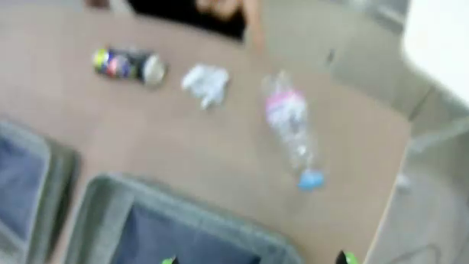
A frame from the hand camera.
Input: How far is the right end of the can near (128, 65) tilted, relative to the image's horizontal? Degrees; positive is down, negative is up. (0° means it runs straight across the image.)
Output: 8
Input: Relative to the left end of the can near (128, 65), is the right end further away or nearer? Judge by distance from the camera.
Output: nearer
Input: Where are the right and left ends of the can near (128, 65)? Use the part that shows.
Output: (165, 70) and (92, 60)
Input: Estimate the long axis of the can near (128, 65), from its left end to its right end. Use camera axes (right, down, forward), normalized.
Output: [0.96, 0.26, -0.13]
